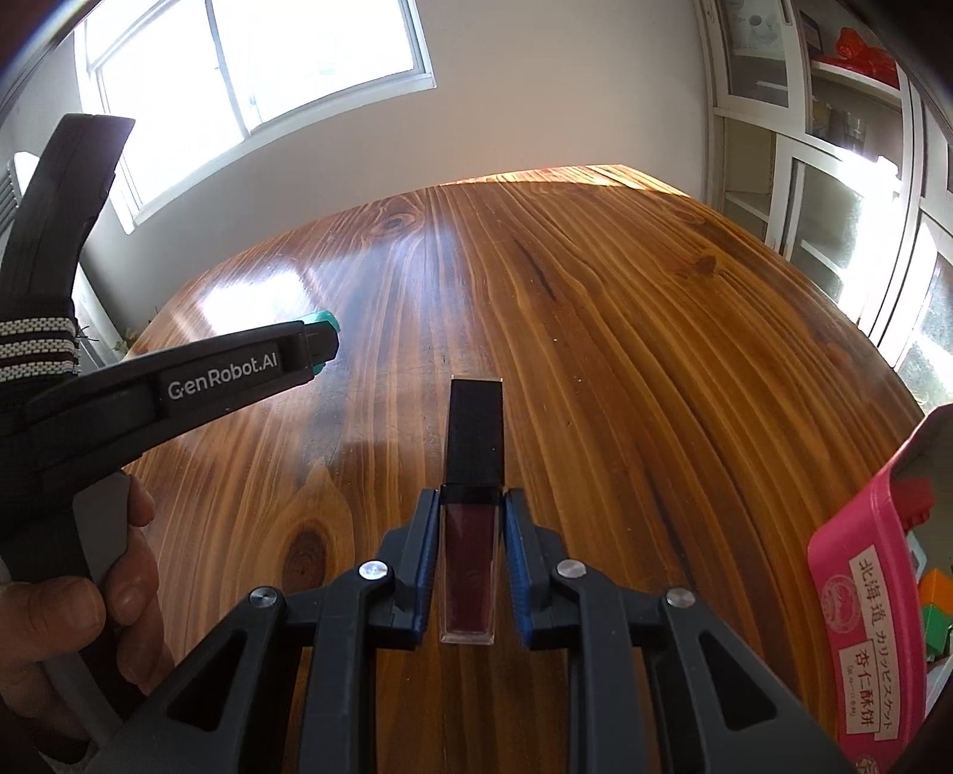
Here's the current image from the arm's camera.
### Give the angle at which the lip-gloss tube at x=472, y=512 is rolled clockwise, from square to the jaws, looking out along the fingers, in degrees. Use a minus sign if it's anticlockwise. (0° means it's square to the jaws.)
5

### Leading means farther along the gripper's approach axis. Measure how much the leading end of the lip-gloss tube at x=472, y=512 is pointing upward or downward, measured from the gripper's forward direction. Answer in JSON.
{"direction": "up", "degrees": 58}

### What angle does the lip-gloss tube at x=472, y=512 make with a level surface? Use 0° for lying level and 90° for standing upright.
23°

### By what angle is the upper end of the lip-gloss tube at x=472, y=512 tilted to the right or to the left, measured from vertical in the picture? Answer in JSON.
{"direction": "right", "degrees": 4}

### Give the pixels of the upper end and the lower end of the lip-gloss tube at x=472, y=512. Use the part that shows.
x=482, y=379 and x=462, y=643

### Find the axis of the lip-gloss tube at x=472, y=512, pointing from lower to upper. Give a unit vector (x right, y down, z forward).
[0.07, -0.93, 0.35]

